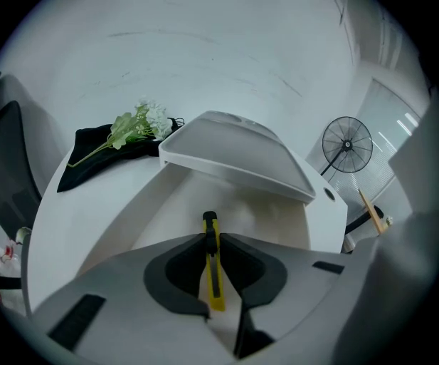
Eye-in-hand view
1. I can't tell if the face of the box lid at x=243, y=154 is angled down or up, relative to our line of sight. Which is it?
up
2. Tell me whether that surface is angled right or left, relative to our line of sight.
right
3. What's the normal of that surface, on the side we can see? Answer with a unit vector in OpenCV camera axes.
x=0.26, y=-0.65, z=-0.71
